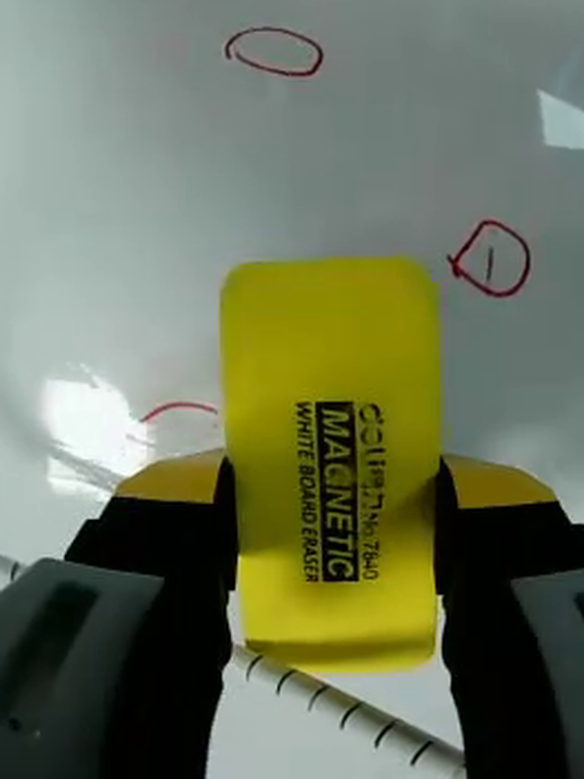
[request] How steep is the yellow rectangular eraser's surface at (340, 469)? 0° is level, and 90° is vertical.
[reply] 3 degrees
